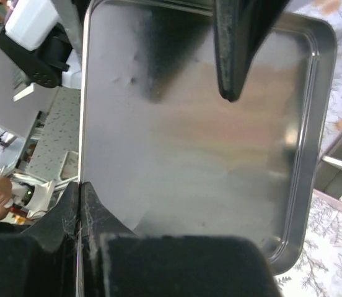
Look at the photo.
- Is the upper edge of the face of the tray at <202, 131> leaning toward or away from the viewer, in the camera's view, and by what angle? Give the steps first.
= Normal (right, down, forward): (0.51, 0.11, -0.85)
Result: Toward by 4°.
